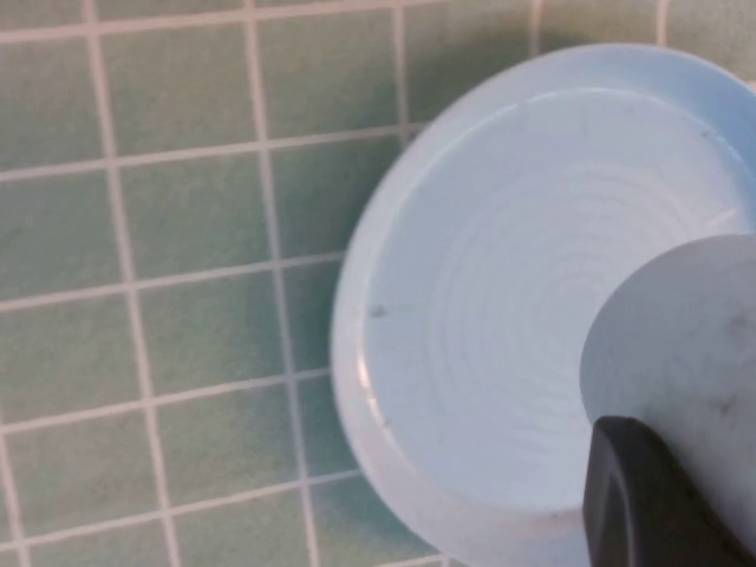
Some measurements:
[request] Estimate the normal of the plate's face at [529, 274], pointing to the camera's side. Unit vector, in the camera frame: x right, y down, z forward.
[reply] x=0.15, y=0.12, z=-0.98
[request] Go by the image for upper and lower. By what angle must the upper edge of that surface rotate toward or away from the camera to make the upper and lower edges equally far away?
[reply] Turn it away from the camera by 7°.
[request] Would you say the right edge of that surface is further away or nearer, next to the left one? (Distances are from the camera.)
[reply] Further away.
